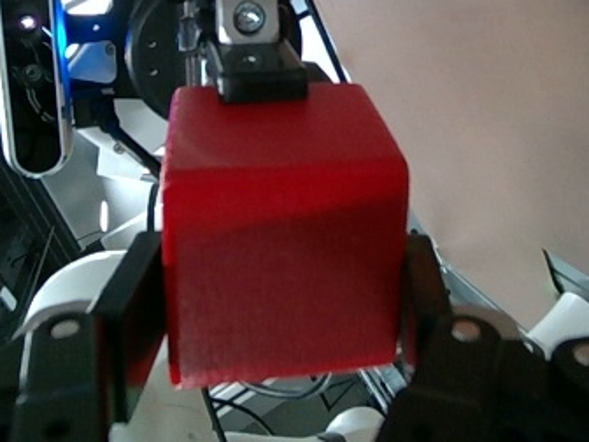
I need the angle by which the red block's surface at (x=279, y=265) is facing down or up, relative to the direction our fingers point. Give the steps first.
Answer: Normal (right, down, forward): x=0.10, y=0.46, z=-0.88
Fingers: x=0.05, y=-0.39, z=0.92
Result: 5 degrees down
